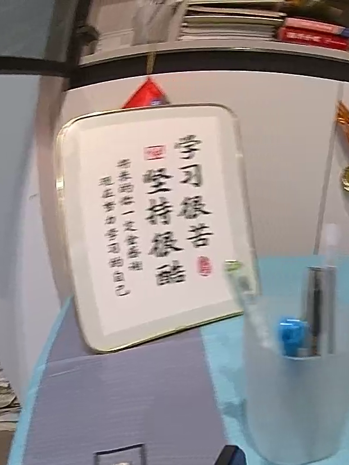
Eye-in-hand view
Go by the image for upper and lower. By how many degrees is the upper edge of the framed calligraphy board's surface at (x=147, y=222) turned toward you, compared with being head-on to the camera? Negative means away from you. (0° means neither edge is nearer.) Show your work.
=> Normal (right, down, forward): [0.21, -0.17, -0.96]
Result: -12
